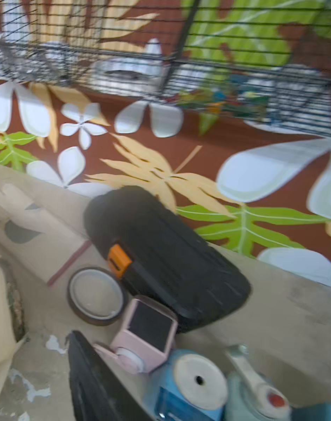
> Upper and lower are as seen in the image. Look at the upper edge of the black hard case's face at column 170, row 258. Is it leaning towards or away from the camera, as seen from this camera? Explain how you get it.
Normal (right, down, forward): (0.35, -0.69, -0.63)
Result: Away.
